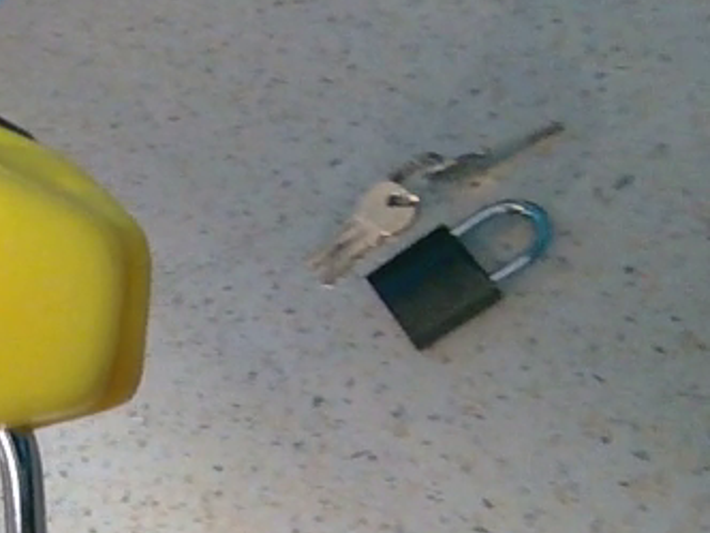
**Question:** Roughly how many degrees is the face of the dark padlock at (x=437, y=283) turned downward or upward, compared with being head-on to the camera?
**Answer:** up by 31°

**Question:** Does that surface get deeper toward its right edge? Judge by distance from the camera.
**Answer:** no

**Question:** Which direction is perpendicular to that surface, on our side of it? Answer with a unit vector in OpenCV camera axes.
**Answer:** (-0.34, -0.51, -0.79)

